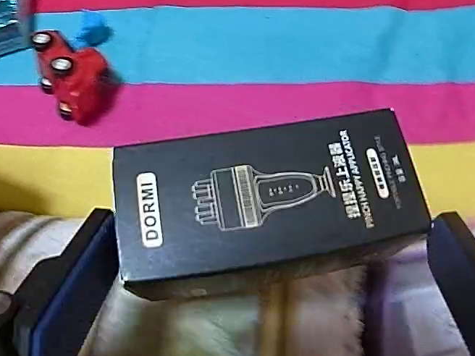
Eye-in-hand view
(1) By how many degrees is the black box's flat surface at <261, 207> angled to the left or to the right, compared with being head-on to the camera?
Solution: 3° to the right
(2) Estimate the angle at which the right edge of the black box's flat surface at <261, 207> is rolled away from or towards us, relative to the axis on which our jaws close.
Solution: 4° away from us
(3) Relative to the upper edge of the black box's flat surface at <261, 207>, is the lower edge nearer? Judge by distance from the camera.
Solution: yes
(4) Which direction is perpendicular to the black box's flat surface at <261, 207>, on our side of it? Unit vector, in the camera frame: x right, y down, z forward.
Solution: (0.00, -0.36, -0.93)
